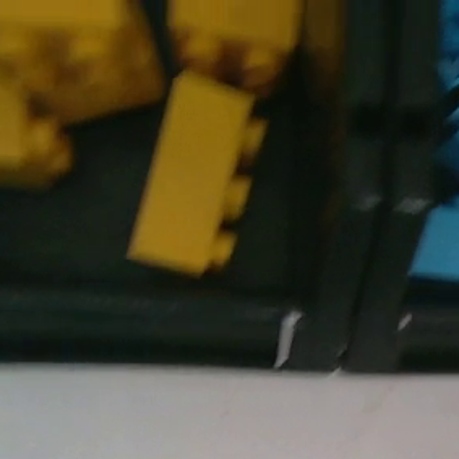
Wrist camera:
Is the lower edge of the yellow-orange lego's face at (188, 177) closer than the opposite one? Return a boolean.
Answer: true
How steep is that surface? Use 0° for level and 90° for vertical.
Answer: 1°
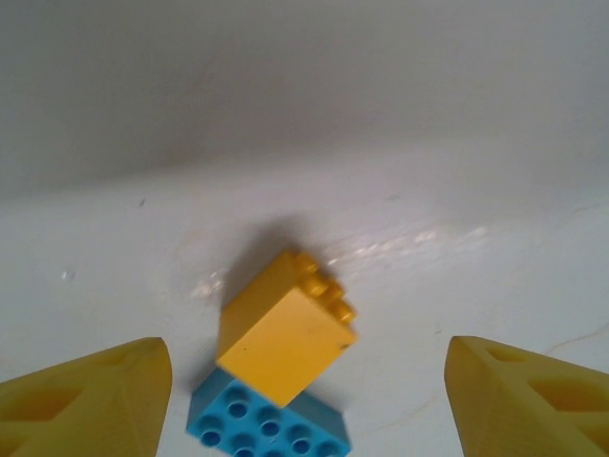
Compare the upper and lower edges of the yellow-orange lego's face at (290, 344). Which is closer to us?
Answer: the upper edge
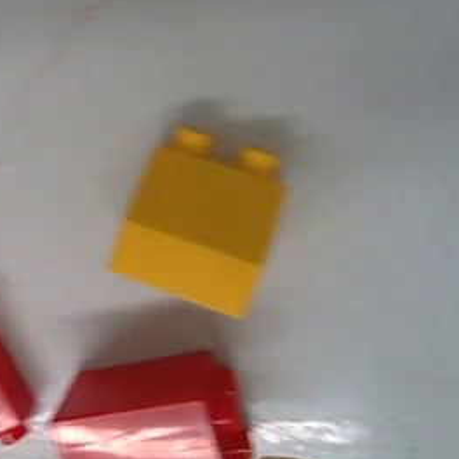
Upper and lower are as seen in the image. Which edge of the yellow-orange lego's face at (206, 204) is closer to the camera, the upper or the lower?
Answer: the lower edge
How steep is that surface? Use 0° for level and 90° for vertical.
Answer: 48°
